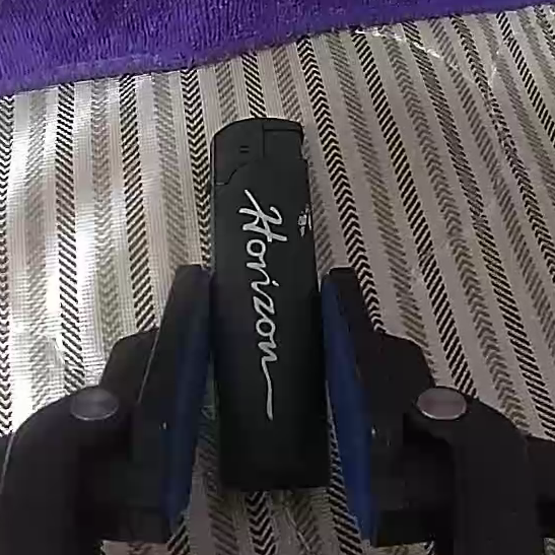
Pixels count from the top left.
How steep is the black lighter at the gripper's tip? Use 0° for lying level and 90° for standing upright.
4 degrees
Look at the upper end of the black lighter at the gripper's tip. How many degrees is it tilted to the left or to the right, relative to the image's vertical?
2 degrees left
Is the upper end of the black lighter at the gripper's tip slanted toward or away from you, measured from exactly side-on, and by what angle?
14 degrees away
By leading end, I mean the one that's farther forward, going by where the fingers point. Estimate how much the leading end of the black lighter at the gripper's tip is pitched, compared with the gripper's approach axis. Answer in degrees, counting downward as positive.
-46
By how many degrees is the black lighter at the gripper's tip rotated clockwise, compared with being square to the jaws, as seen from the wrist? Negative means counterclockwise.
-2
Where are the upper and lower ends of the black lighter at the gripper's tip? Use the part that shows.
(x=261, y=117) and (x=274, y=492)
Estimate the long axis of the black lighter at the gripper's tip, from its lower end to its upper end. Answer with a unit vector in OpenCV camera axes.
[-0.04, -0.97, 0.26]
